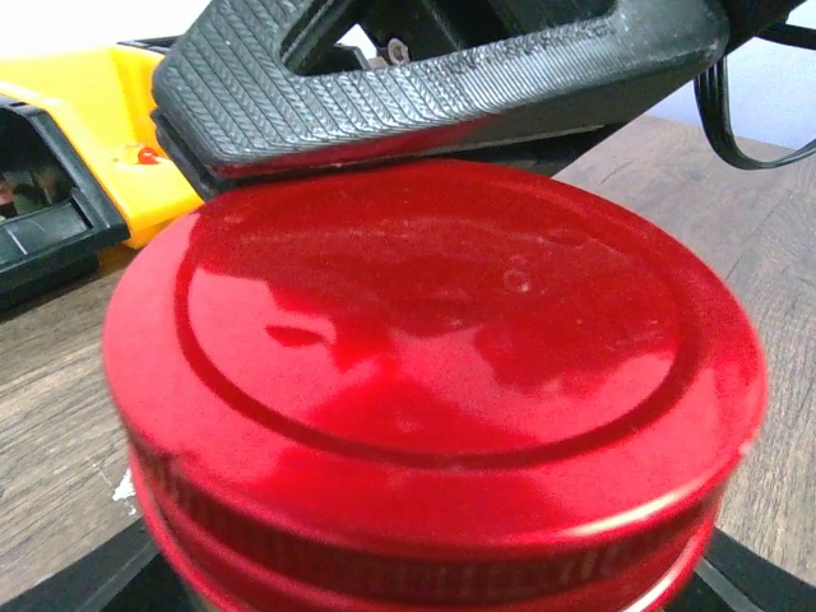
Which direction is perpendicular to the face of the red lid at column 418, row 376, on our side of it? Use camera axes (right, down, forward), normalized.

(0.03, -0.72, -0.70)

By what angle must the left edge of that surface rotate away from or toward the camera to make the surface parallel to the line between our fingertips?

Turn it 3 deg away from the camera

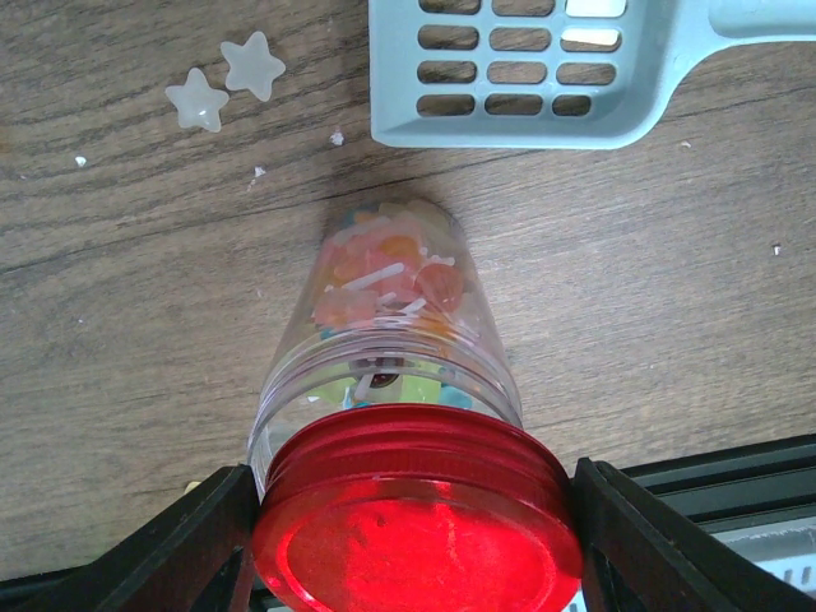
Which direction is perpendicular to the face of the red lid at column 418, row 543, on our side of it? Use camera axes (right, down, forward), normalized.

(-0.04, 0.49, -0.87)

